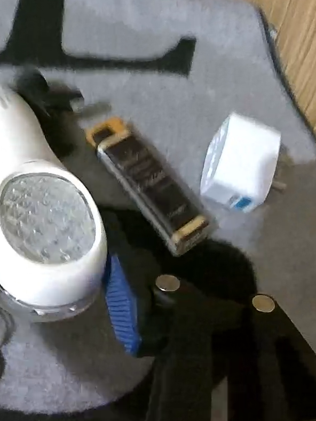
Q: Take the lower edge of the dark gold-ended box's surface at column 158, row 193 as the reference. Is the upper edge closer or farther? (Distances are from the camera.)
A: farther
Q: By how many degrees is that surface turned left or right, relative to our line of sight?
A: right by 15 degrees
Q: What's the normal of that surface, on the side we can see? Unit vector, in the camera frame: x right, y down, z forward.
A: (0.22, -0.49, -0.84)
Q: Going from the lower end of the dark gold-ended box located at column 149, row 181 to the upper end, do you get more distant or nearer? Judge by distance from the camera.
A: more distant
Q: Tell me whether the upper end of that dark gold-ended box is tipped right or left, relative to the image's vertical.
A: left
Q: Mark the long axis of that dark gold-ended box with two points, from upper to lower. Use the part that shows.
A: column 97, row 120 and column 199, row 243
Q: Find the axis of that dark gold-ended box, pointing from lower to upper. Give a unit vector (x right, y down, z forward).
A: (-0.60, -0.75, 0.27)
